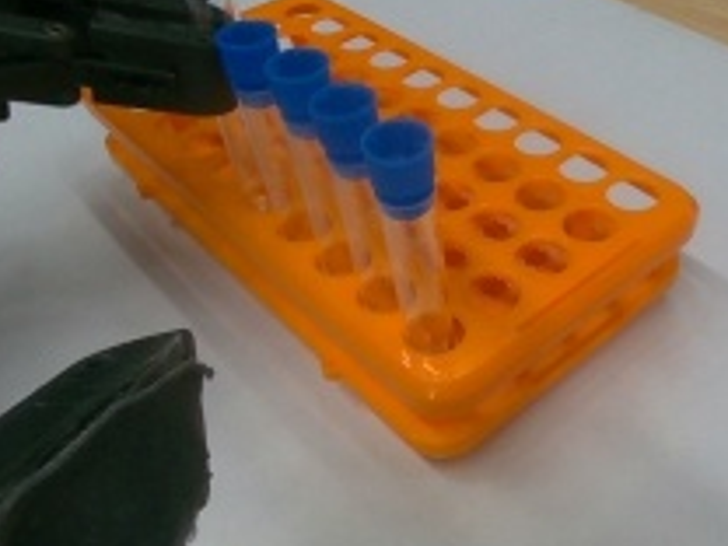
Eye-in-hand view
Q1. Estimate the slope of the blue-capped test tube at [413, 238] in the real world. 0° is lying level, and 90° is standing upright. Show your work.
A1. Ends: lower [433, 354]; upper [392, 119]
Axis, upper to lower (right, down, forward): x=0.16, y=0.64, z=0.75
Up: x=-0.14, y=-0.72, z=-0.68
Result: 84 degrees

